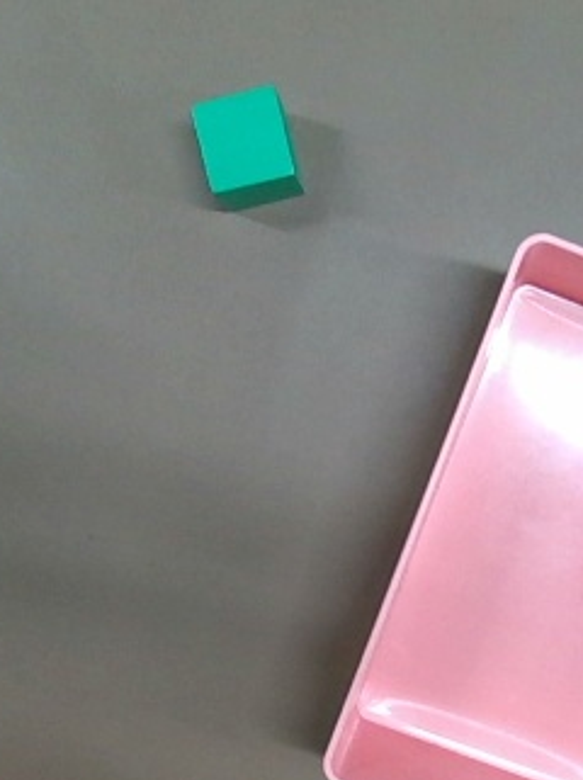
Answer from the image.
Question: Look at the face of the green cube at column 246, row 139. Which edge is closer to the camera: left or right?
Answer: The right edge.

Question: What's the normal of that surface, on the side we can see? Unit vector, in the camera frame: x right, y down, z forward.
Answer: (-0.20, 0.09, -0.97)

